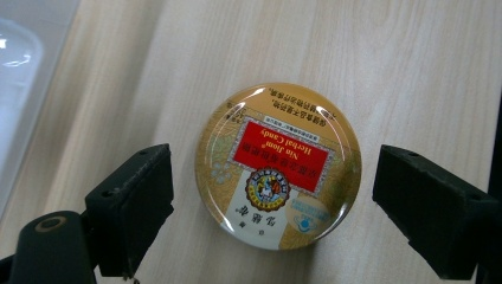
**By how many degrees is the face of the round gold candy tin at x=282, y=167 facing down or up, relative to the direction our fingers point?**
24 deg up

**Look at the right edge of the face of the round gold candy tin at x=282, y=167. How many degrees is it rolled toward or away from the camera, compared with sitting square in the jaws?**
0 deg

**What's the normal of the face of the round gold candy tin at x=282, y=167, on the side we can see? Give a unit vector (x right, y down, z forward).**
(0.00, -0.11, -0.99)

